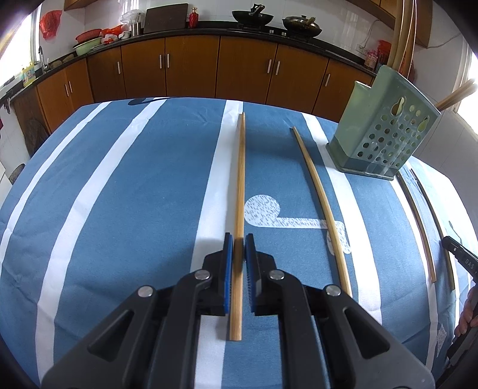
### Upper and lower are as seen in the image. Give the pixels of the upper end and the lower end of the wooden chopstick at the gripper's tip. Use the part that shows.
(243, 112) and (234, 340)

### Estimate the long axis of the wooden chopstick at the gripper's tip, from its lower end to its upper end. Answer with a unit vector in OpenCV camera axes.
[0.03, -0.76, 0.64]

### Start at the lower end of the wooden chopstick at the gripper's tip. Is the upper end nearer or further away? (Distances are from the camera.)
further away

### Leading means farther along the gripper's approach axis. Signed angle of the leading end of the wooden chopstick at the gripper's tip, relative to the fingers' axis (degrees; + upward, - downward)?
35

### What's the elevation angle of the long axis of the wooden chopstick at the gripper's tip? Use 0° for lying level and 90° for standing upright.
1 degree

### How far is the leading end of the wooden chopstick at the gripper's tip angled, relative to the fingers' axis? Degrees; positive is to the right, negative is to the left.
3

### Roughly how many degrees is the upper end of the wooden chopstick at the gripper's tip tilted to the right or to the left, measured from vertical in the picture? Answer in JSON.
{"direction": "right", "degrees": 2}

